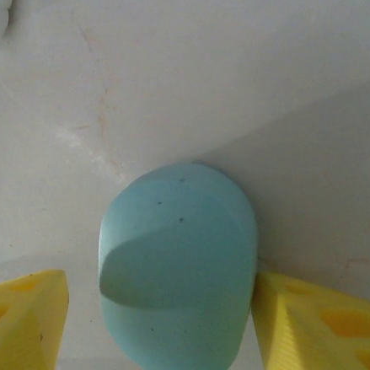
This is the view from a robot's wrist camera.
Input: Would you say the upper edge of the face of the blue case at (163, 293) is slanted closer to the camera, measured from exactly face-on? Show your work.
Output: Normal (right, down, forward): x=-0.15, y=0.18, z=-0.97
Result: Yep.
